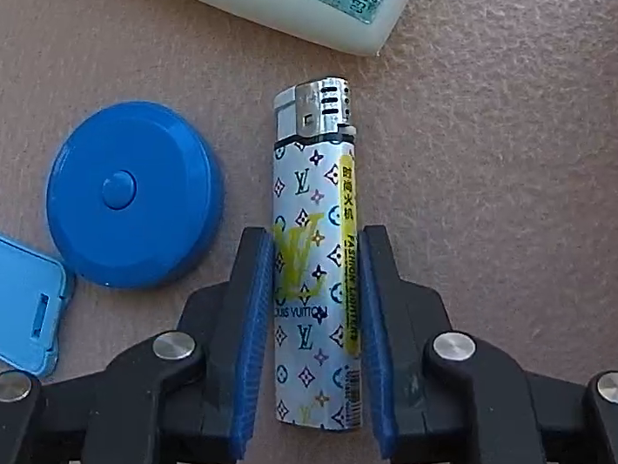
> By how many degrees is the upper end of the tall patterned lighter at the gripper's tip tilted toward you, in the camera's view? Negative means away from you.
-3
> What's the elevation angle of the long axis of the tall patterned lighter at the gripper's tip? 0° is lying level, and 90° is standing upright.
3°
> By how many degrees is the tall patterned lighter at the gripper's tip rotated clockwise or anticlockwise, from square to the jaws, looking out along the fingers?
1° anticlockwise
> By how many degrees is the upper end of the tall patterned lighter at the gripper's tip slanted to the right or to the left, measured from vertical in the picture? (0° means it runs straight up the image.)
1° left
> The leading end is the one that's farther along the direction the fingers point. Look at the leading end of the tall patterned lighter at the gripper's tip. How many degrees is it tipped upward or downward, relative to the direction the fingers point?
56° up
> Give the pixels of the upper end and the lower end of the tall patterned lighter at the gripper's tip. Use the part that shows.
<312, 78> and <319, 431>
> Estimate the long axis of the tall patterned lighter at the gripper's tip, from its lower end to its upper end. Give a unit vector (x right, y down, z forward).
x=-0.02, y=-1.00, z=0.10
